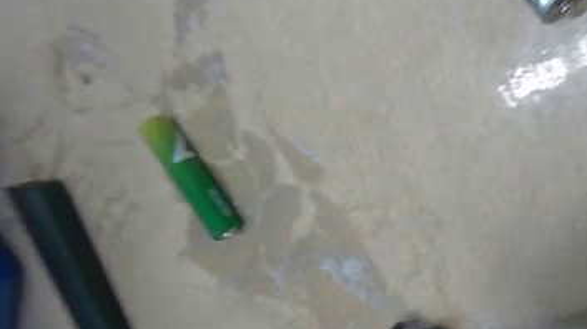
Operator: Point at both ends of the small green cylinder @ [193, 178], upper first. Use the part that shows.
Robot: [151, 118] and [232, 234]
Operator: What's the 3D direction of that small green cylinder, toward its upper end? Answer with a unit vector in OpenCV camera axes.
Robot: x=-0.52, y=-0.81, z=0.27
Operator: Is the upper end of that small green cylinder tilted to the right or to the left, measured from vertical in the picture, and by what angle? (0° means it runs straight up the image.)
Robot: 35° left
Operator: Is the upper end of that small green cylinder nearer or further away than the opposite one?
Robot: further away
